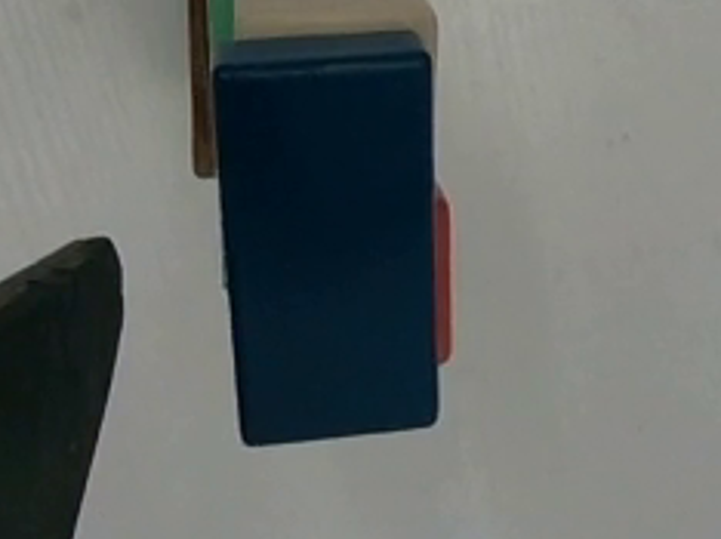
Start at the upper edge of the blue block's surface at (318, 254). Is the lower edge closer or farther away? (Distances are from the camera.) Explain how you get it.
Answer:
Normal (right, down, forward): (0.08, 0.41, -0.91)
Result: Farther away
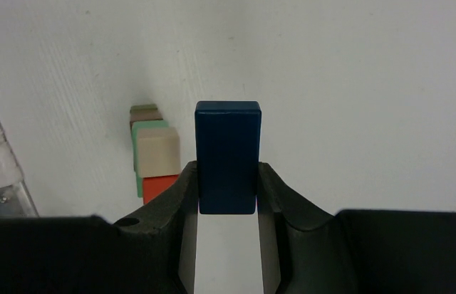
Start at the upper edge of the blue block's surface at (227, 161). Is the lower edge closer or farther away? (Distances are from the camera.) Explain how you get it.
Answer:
Normal (right, down, forward): (0.05, 0.46, -0.89)
Result: Farther away
